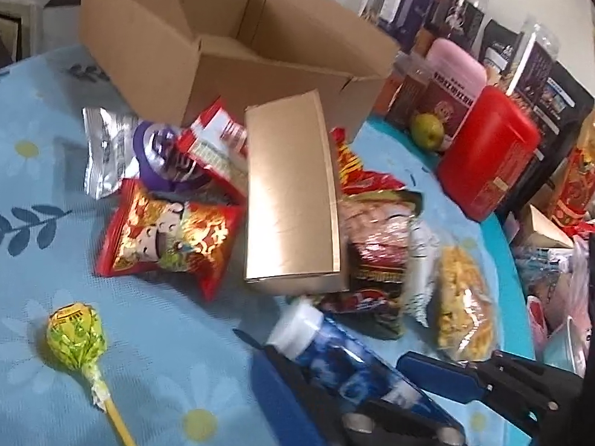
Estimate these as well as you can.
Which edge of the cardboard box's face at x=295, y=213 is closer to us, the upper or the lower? the lower edge
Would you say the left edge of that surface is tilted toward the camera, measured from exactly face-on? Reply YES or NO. NO
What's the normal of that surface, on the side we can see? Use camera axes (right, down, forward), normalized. [-0.23, -0.28, -0.93]
